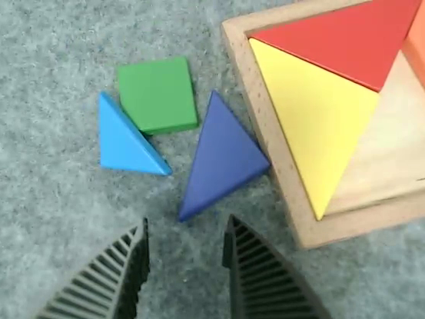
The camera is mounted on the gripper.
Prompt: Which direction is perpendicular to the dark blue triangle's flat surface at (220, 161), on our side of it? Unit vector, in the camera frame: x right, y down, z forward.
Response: x=-0.03, y=-0.37, z=-0.93

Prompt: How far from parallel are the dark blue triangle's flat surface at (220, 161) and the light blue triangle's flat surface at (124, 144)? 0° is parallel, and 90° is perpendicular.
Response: 28 degrees

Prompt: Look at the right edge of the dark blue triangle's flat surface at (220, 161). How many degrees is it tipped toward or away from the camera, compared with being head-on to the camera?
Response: 0 degrees

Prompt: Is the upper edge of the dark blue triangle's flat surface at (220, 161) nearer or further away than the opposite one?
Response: further away

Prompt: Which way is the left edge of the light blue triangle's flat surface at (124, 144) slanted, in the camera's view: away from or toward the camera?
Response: away from the camera

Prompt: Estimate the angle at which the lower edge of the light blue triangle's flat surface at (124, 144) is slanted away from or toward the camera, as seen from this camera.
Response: 3 degrees away from the camera

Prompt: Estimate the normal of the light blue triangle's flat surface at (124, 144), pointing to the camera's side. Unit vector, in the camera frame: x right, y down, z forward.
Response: x=-0.20, y=0.08, z=-0.98

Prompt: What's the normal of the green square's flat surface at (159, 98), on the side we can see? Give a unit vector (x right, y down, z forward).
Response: x=0.03, y=-0.28, z=-0.96

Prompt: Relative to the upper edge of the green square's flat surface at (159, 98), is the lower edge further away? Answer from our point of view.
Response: no

